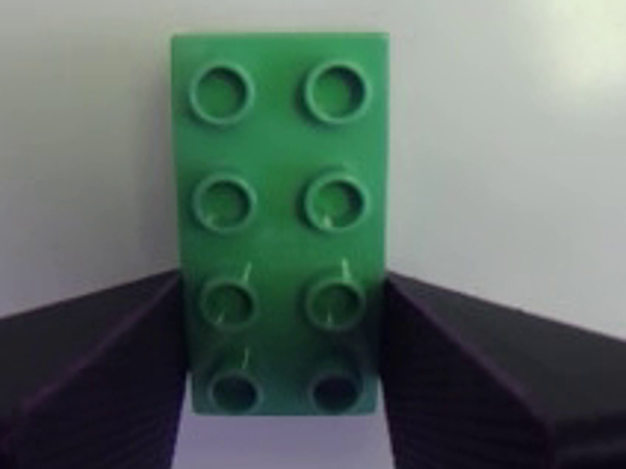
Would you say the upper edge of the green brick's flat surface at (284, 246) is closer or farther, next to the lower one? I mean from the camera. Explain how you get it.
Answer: Normal (right, down, forward): [0.01, 0.26, -0.97]
Result: Closer.
